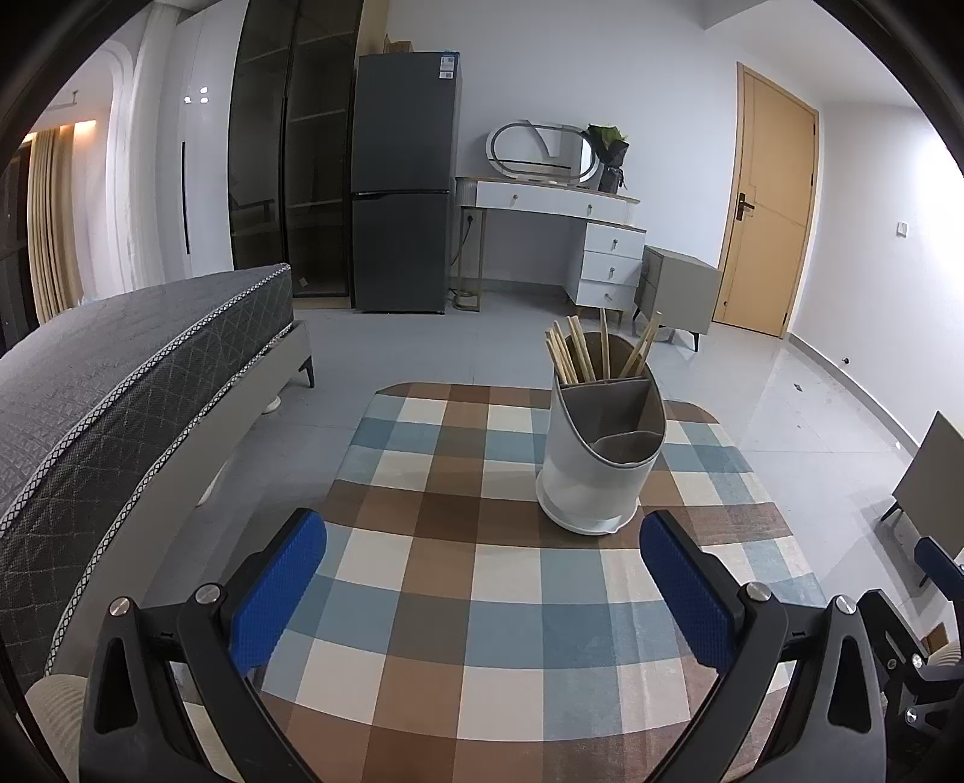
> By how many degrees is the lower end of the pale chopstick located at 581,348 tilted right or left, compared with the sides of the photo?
right by 16 deg
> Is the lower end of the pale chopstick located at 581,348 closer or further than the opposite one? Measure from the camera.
further
